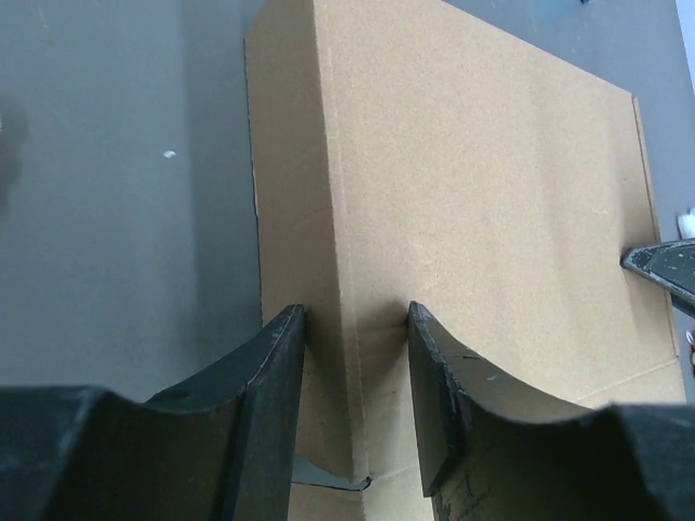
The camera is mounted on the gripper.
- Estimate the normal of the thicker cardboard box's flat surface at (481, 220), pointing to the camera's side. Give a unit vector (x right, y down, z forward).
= [0.55, -0.14, -0.82]
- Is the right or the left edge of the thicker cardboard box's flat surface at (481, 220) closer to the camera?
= Left
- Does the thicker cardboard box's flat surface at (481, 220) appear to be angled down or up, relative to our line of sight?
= Up
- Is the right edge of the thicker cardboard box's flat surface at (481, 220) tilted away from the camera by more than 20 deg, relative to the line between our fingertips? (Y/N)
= Y
